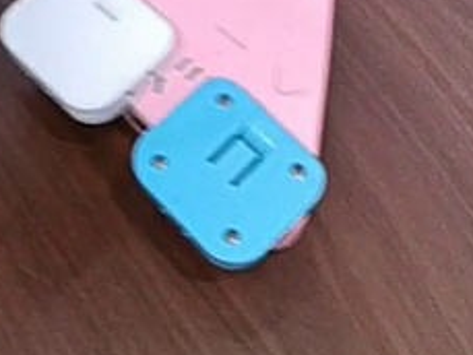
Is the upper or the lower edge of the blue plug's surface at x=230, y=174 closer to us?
the lower edge
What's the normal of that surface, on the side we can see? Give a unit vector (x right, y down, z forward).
x=0.05, y=-0.30, z=-0.95
